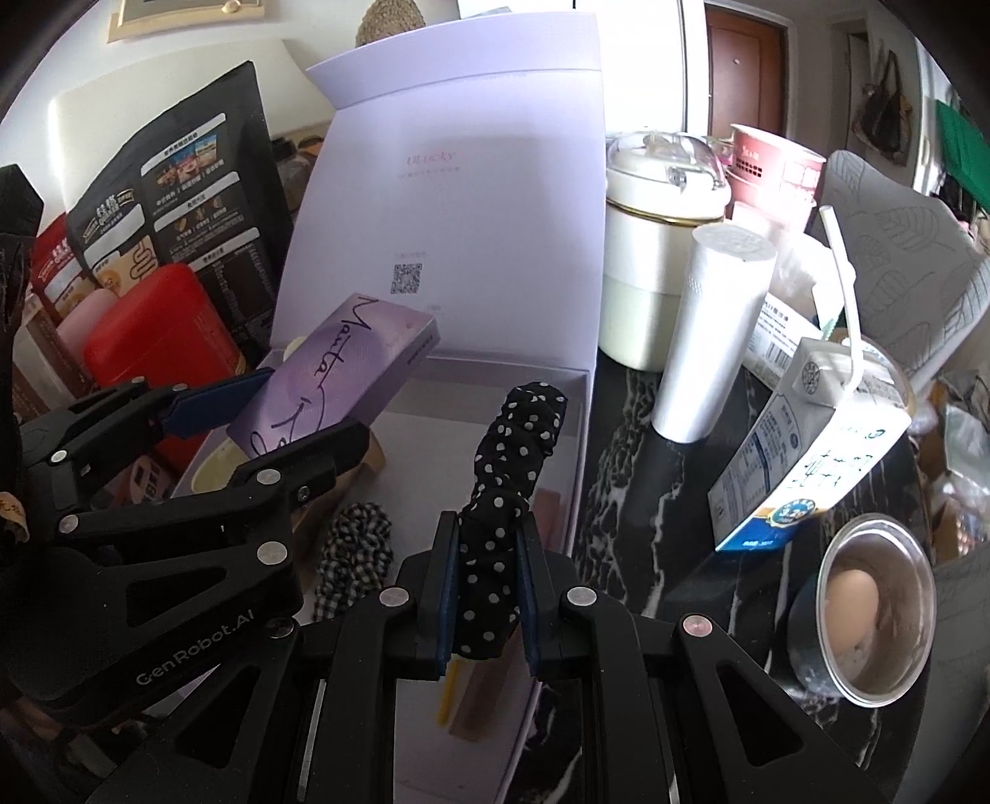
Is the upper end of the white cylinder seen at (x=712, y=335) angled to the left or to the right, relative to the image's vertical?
right
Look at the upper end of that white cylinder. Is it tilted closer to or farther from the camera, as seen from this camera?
closer
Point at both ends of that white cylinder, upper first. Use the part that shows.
(x=741, y=227) and (x=672, y=441)
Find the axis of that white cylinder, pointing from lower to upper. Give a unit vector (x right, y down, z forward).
x=-0.10, y=-0.67, z=-0.74
